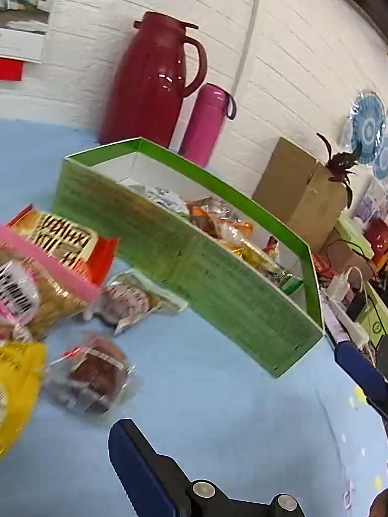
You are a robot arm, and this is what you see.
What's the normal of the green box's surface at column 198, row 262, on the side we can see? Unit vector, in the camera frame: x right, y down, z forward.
[-0.25, 0.40, -0.88]

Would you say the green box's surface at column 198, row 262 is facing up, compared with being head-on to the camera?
no

